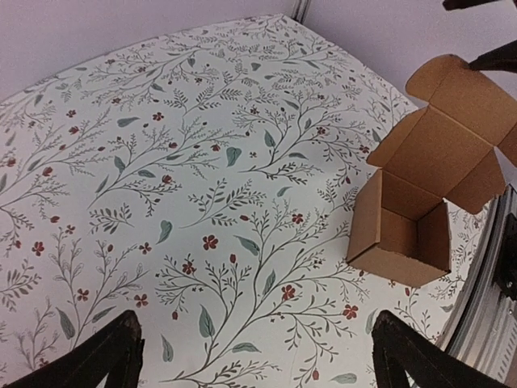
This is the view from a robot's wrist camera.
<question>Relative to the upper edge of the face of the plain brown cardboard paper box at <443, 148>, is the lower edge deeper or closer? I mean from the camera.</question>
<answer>deeper</answer>
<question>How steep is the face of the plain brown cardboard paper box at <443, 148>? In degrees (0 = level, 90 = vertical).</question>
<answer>87 degrees</answer>
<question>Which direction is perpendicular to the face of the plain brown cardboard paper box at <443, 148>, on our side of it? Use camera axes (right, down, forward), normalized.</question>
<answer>(-0.28, 0.75, -0.60)</answer>
